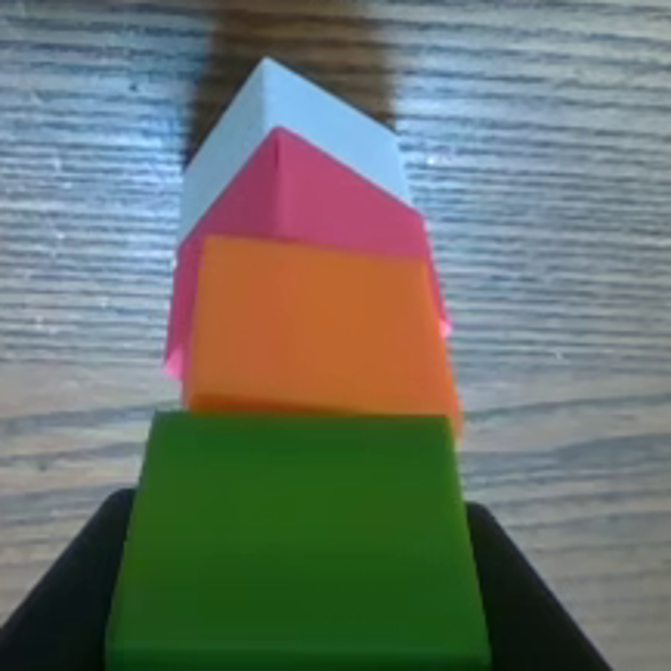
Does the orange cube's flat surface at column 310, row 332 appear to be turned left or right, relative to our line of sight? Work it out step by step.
Normal (right, down, forward): x=0.17, y=-0.74, z=-0.65
Result: Right.
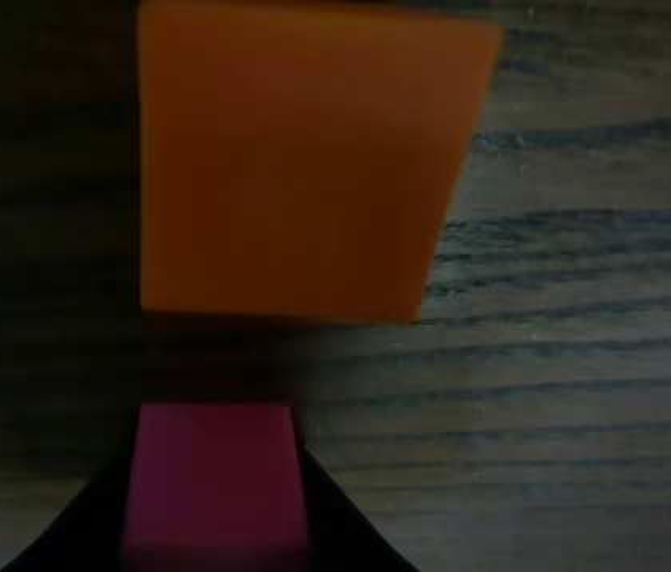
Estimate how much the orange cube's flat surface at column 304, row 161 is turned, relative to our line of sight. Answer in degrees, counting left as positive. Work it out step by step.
Normal (right, down, forward): x=0.18, y=0.52, z=-0.84
Result: -8
